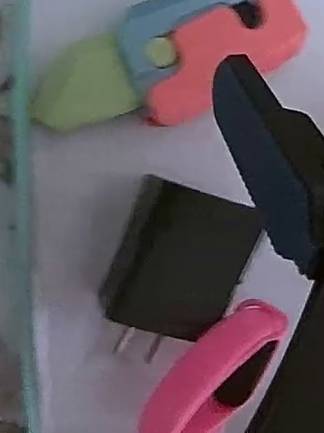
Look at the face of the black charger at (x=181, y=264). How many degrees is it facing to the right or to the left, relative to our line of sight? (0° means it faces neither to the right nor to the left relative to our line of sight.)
15 degrees right
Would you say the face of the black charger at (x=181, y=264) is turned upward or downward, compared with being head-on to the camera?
Down
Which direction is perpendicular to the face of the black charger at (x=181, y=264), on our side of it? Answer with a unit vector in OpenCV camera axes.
(0.21, 0.21, -0.95)
